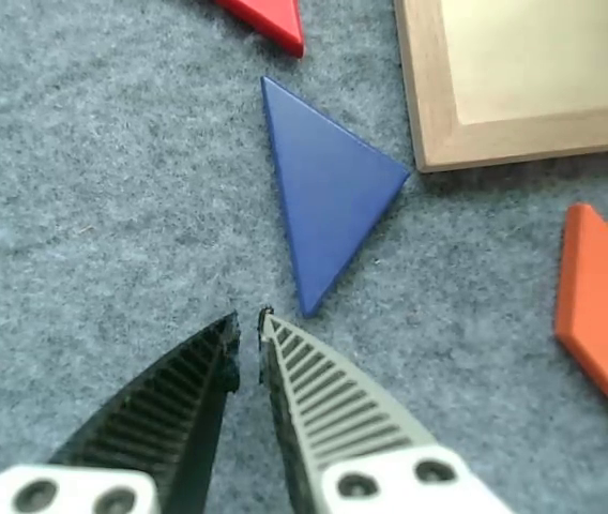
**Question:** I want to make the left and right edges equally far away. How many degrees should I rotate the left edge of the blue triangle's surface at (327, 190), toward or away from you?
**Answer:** Turn it away from me by 4°.

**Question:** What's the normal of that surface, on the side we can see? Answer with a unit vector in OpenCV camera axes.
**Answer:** x=0.02, y=-0.04, z=-1.00

